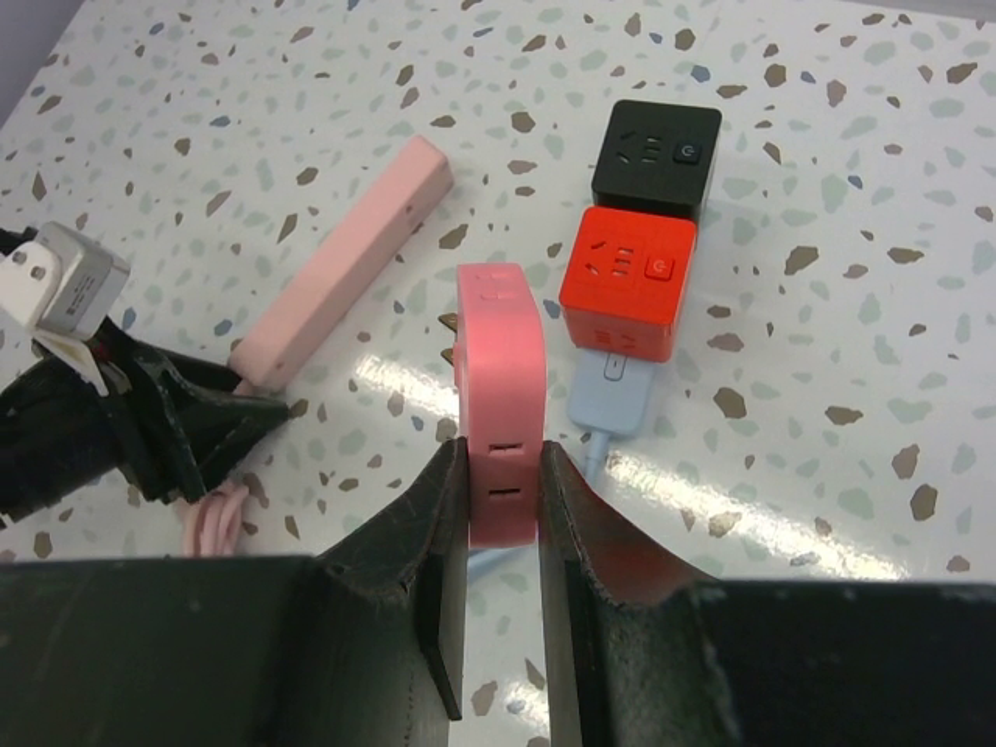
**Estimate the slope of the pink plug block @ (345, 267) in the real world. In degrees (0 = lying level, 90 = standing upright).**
2°

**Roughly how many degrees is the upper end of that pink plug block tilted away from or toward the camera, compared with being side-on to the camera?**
away from the camera by 1°

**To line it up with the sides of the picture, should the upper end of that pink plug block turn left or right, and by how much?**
turn it left by 40°

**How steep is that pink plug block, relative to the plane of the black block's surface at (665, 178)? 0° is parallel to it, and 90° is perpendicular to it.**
1°

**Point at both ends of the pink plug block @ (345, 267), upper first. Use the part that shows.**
(441, 153) and (249, 382)

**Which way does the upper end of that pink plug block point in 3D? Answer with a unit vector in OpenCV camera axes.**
[0.63, -0.78, 0.04]

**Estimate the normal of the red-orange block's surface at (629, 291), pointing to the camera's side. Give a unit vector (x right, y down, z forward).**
[-0.24, -0.30, -0.92]

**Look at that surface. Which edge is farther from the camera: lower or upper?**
the upper edge

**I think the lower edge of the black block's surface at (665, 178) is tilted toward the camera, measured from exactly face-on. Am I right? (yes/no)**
yes

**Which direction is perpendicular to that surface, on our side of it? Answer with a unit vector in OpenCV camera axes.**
[-0.25, -0.27, -0.93]

